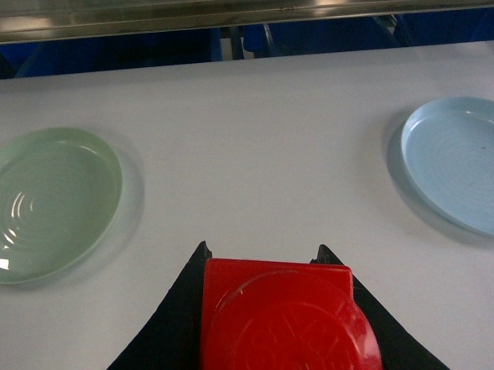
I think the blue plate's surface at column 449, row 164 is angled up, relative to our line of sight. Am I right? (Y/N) Y
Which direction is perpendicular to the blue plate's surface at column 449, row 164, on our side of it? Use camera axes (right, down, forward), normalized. (0.03, -0.48, -0.88)
